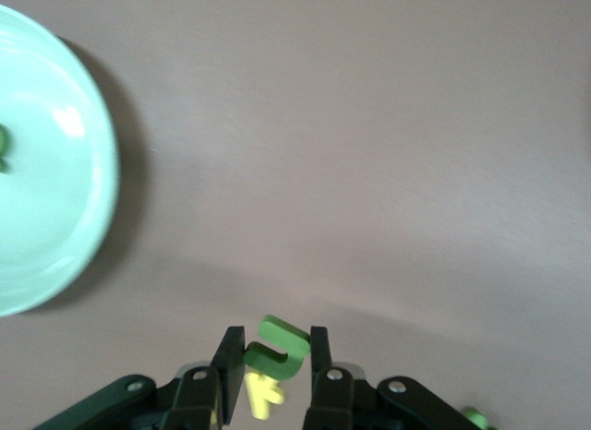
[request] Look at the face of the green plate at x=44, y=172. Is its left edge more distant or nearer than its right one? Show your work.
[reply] Normal (right, down, forward): x=-0.09, y=0.05, z=-0.99
Result: More distant
